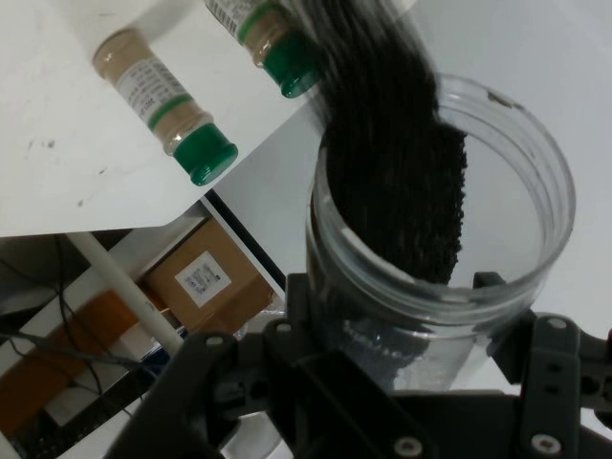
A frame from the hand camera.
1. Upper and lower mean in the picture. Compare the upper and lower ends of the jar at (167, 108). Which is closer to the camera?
Lower.
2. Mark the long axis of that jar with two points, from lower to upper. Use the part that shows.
(222, 172) and (107, 39)
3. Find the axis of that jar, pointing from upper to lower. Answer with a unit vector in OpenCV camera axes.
[0.65, 0.75, -0.07]
